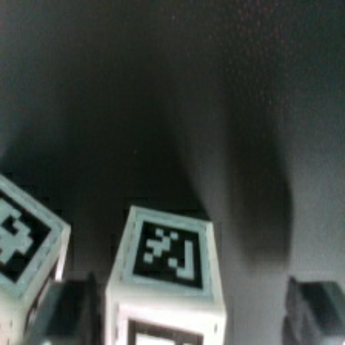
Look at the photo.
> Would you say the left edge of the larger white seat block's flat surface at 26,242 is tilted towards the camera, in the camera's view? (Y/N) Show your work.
Normal (right, down, forward): [0.44, -0.81, -0.39]
Result: Y
